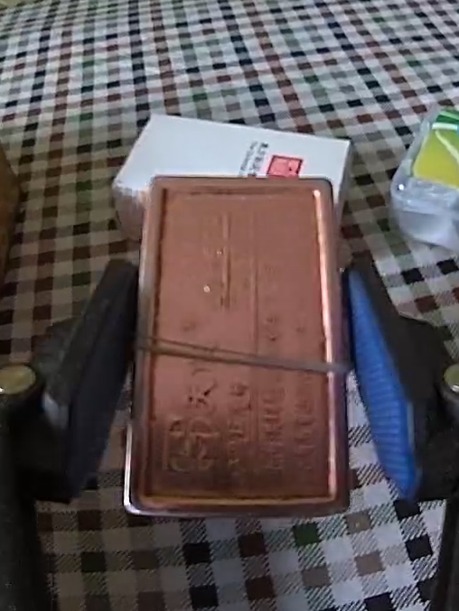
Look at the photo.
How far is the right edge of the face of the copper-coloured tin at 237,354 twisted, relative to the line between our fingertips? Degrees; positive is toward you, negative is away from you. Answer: 3
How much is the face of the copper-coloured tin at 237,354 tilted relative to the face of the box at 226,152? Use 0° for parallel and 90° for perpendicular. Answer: 12 degrees
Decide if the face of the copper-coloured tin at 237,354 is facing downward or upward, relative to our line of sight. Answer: upward
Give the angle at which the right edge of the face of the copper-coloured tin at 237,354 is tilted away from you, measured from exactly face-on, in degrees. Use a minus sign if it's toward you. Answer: -2
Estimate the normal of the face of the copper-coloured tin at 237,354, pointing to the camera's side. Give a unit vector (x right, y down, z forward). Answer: (-0.05, -0.35, -0.93)
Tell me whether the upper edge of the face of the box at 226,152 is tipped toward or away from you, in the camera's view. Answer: away from me
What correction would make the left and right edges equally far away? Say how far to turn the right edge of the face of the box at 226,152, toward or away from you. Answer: turn it away from me by 7 degrees
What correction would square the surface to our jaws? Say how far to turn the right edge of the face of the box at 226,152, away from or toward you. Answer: turn it away from me by 5 degrees
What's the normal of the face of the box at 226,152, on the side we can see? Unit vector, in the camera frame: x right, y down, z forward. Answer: (-0.08, -0.54, -0.84)
